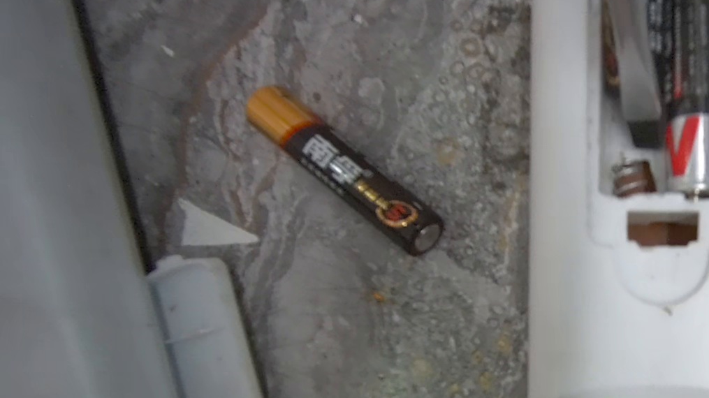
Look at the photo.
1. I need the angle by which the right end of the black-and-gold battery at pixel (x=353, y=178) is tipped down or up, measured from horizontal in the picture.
Down by 39 deg
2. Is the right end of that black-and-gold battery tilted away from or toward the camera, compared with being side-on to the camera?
Toward the camera
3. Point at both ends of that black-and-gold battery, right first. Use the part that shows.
(x=434, y=244) and (x=252, y=95)
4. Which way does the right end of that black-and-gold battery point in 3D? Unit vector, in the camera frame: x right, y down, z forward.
x=0.64, y=0.55, z=-0.54
